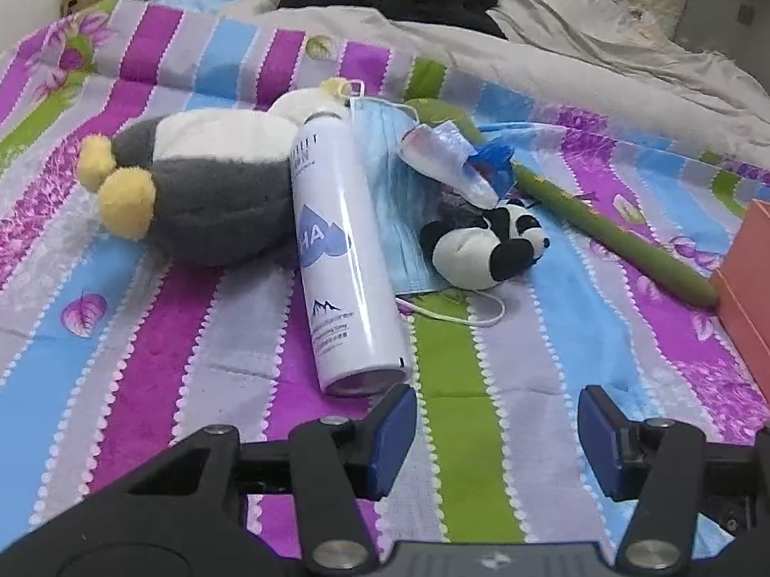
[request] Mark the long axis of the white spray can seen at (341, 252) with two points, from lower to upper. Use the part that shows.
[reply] (372, 394) and (318, 109)
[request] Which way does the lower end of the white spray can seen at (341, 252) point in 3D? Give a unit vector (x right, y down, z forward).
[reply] x=0.21, y=0.88, z=-0.44
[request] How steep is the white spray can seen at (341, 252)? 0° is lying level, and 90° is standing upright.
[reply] 21°
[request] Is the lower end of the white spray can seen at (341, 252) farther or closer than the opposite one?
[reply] Closer
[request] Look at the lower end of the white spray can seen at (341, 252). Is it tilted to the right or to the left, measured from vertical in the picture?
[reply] Right
